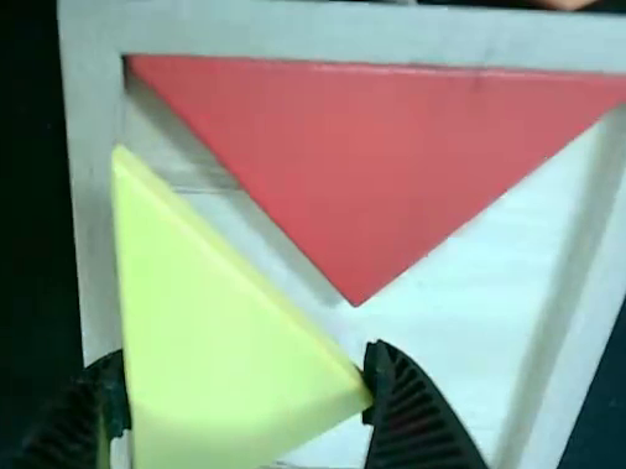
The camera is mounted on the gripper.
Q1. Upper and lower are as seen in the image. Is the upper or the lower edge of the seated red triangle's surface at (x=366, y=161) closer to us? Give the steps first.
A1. Normal (right, down, forward): [0.21, 0.34, -0.92]
Result: Upper

